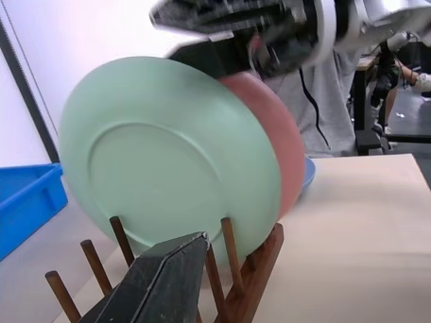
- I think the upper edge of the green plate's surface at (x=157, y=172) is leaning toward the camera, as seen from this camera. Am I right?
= Yes.
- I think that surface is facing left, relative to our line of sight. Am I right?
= Yes.
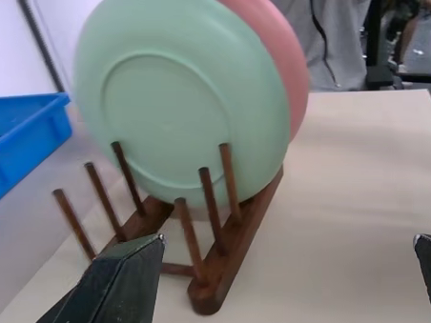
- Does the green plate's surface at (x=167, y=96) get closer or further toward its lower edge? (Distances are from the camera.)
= Further.
